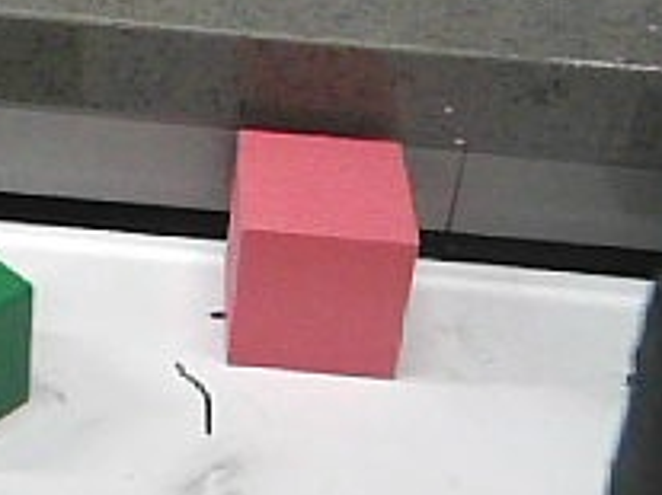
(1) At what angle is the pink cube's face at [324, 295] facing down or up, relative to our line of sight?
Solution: 41° down.
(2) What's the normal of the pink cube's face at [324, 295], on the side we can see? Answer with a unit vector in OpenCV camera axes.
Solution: (0.03, 0.63, -0.78)
